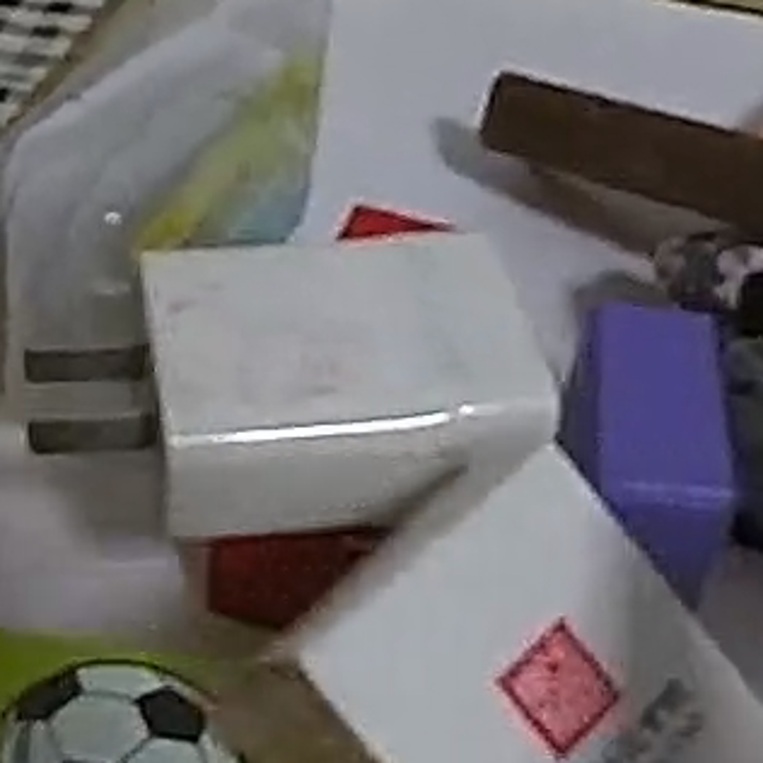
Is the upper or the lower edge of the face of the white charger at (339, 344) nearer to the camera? lower
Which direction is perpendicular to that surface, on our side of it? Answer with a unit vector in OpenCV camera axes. (0.09, -0.70, -0.71)
